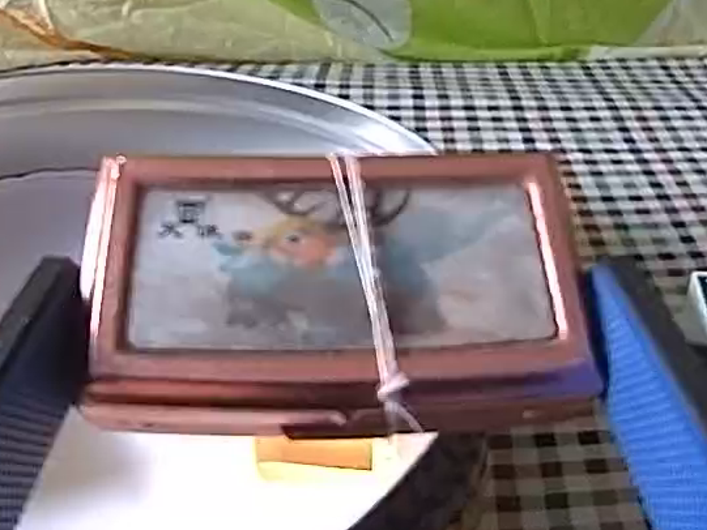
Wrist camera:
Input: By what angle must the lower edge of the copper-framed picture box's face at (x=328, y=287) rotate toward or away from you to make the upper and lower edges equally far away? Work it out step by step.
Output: Normal (right, down, forward): x=0.06, y=-0.48, z=-0.88
Result: turn it away from me by 27°
